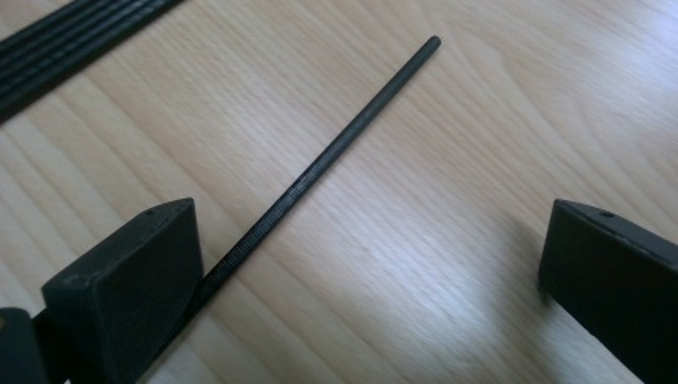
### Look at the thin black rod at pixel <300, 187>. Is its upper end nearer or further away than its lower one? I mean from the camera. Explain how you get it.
Ends: upper <437, 38>; lower <152, 348>
Axis, lower to upper (right, down, forward): (0.63, -0.72, 0.28)
Result: further away

